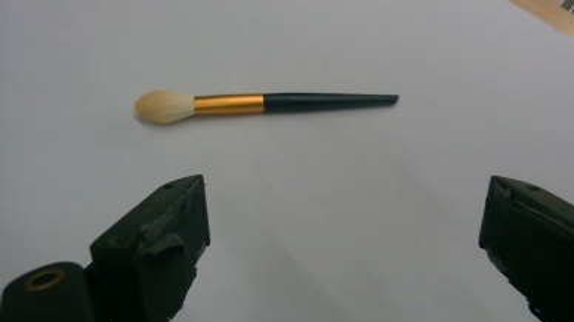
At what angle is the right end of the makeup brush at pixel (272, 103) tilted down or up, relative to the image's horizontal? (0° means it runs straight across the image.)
2° up
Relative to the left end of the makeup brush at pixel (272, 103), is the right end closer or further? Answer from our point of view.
further
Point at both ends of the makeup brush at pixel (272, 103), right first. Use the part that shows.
(398, 99) and (135, 108)
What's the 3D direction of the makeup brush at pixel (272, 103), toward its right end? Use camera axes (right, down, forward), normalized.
(0.98, -0.08, 0.16)
